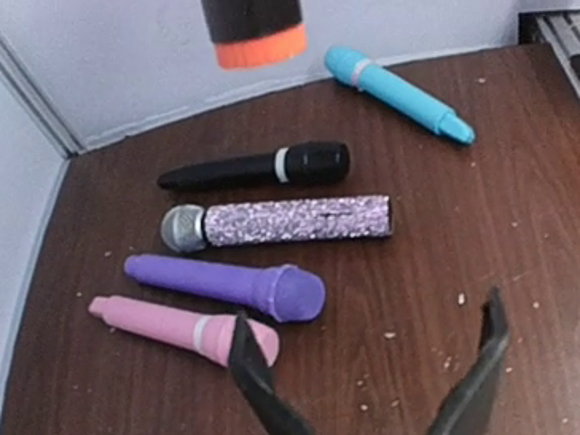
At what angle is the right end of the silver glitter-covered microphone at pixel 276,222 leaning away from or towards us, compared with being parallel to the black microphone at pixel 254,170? Away from us by 8 degrees
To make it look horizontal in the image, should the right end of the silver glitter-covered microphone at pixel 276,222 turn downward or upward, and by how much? Turn it downward by 3 degrees
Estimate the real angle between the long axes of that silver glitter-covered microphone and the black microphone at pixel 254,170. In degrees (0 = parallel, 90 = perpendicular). 8 degrees
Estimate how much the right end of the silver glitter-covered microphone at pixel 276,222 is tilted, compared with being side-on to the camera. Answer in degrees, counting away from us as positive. -22
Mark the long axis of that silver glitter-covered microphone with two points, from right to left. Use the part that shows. 391,218 and 161,230
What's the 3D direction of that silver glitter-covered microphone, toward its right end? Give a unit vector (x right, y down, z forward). x=0.94, y=-0.04, z=-0.33
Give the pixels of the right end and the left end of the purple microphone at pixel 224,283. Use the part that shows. 324,303 and 125,263
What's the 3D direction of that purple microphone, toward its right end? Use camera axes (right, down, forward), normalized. x=0.82, y=0.10, z=-0.56
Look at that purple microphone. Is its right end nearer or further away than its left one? Nearer
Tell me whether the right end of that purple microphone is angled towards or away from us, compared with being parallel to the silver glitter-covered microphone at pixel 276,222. Towards us
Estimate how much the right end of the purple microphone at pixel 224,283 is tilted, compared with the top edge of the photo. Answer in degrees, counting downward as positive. 11
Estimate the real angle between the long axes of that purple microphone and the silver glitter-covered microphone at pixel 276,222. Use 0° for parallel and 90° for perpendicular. 17 degrees
